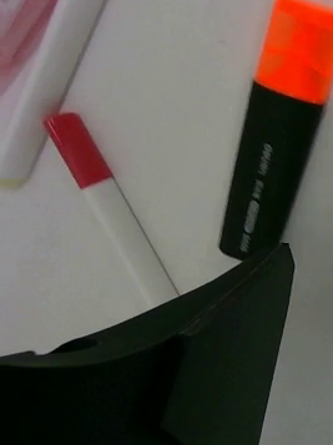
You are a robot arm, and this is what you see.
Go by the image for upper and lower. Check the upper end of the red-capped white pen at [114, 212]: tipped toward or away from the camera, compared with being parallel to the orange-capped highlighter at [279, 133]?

Away

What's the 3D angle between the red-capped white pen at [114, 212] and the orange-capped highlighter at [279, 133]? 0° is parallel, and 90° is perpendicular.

38°

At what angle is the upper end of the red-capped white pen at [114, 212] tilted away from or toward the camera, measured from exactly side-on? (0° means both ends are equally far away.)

Toward by 8°

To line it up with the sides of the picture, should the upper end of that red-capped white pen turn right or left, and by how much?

Turn it right by 29°

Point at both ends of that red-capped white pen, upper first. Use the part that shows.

[60, 113] and [163, 302]

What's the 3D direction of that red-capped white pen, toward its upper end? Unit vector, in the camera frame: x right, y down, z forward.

(-0.42, -0.89, -0.18)

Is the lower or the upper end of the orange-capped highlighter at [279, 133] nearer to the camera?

Upper

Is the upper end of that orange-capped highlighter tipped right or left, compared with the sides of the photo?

Right

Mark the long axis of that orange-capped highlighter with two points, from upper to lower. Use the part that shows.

[316, 4] and [243, 259]

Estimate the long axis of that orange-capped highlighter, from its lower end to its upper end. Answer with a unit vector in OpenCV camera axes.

(0.16, -0.86, -0.48)

